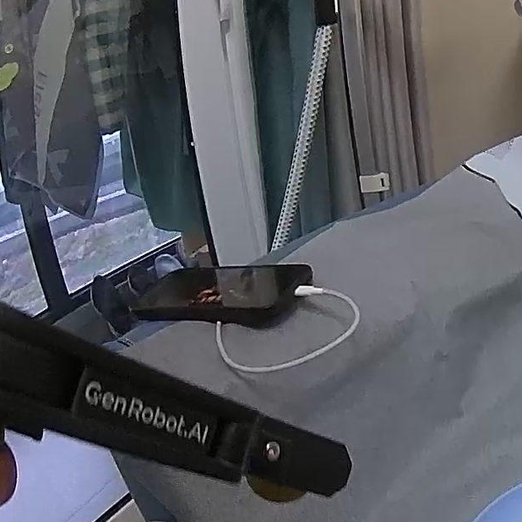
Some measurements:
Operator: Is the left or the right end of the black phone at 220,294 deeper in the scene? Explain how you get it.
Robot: Ends: left 129,299; right 312,291
Axis, right to left (right, down, forward): x=-0.88, y=0.02, z=0.47
Result: left
